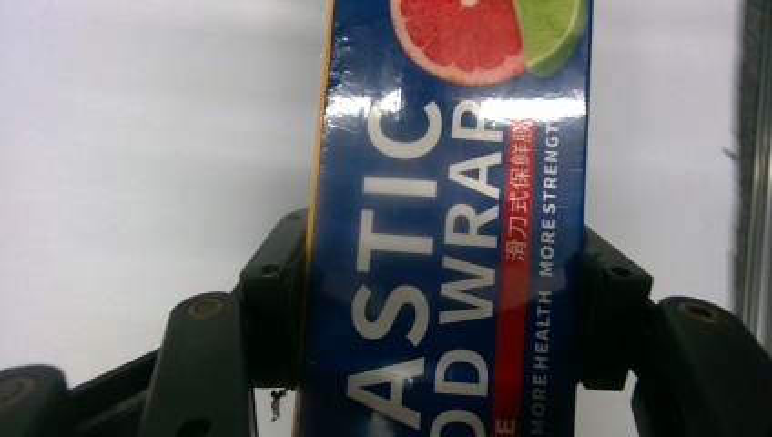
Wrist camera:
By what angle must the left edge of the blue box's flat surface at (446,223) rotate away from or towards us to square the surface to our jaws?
Turn it towards us by 4 deg
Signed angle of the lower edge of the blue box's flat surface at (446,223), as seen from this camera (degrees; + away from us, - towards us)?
-3
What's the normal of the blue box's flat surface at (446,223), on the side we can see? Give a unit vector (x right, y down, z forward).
(-0.06, -0.07, -1.00)
